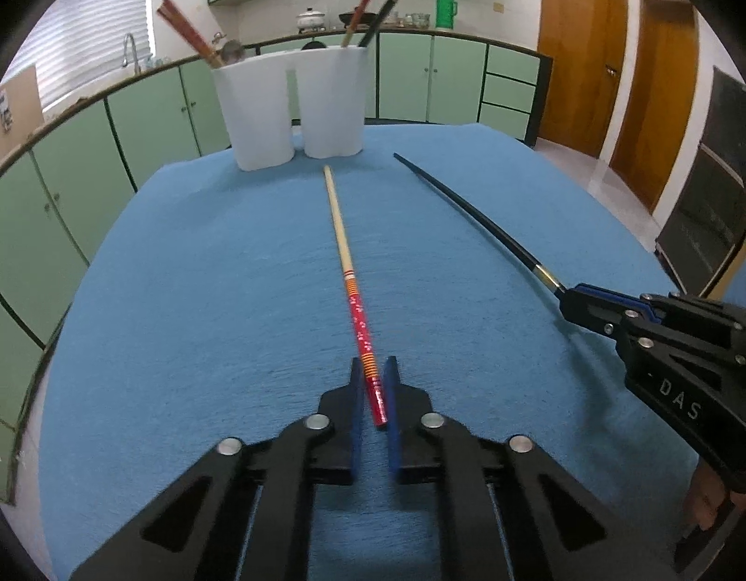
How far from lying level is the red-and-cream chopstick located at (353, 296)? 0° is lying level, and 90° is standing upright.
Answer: 1°
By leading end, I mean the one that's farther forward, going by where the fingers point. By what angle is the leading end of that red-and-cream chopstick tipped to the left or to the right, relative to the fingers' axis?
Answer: To the left by 15°
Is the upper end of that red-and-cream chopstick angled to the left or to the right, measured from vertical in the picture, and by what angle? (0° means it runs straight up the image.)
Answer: To the left by 12°
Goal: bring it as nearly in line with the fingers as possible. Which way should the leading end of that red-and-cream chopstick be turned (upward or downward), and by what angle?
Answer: Turn it downward by 35°
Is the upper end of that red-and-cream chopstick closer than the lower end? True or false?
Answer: False
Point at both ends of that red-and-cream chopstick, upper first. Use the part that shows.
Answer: (326, 165) and (384, 426)
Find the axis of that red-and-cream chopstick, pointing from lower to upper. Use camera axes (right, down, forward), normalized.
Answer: (-0.21, -0.75, 0.63)
